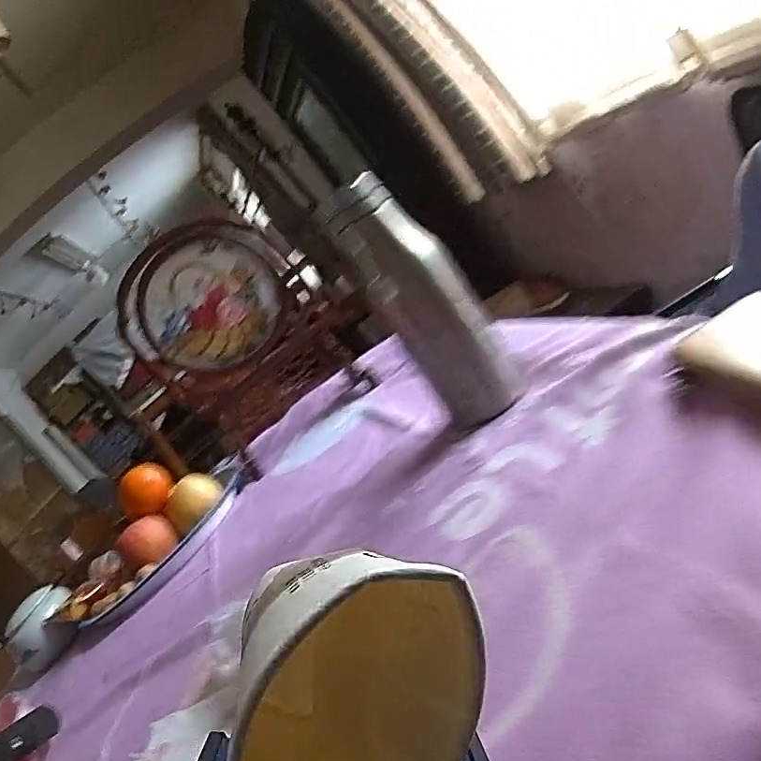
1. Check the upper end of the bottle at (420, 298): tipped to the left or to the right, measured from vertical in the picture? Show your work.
Ends: upper (337, 185); lower (494, 419)
Result: To the left
